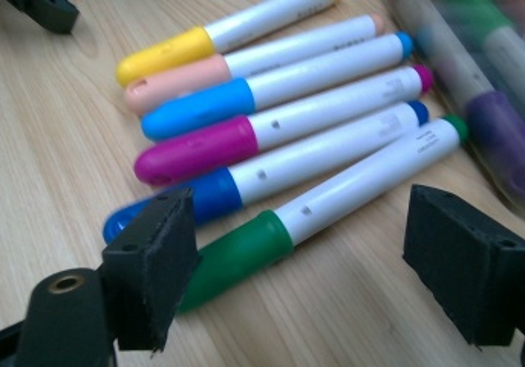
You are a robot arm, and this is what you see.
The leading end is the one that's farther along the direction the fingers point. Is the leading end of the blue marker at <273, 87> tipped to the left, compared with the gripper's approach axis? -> no
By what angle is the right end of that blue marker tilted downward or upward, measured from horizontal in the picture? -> upward by 18°
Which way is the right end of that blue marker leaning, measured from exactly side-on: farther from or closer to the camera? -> farther from the camera
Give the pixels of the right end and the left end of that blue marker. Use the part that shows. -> <411, 42> and <143, 130>
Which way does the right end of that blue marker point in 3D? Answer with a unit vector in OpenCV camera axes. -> [0.90, -0.37, 0.23]
